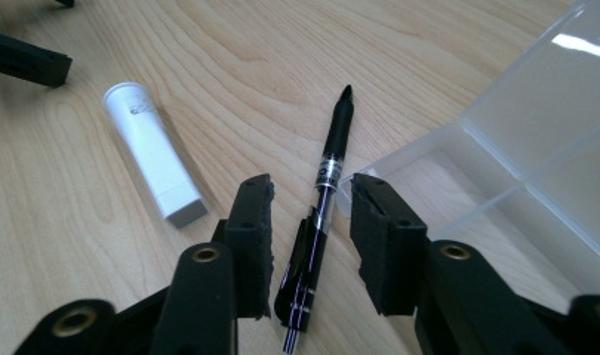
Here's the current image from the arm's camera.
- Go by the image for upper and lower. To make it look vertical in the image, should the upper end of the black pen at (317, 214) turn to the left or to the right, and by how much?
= turn it 15 deg left
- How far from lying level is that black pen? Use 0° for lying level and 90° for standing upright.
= 1 deg
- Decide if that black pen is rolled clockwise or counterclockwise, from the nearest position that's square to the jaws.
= CW
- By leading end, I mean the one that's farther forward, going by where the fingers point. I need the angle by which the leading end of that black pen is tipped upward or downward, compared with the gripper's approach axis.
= 45 deg up
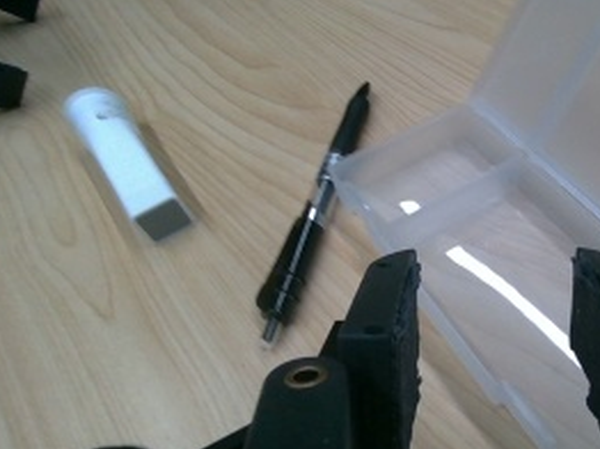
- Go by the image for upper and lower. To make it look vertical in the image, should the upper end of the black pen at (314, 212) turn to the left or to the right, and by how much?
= turn it 23 deg left
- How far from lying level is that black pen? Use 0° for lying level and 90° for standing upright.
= 0 deg
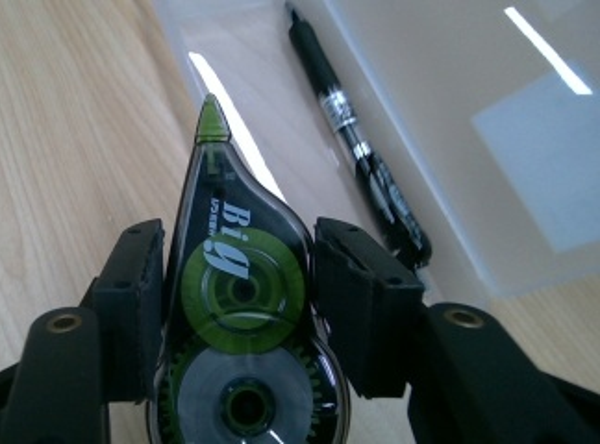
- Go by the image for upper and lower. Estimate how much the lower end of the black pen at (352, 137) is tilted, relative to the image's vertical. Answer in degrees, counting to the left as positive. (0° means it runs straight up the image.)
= -27
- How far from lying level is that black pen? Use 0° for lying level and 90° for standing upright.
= 0 deg
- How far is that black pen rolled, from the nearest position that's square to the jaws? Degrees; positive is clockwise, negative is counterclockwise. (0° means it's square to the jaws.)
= -23
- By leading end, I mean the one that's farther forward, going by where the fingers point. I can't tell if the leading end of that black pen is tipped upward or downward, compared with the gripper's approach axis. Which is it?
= up
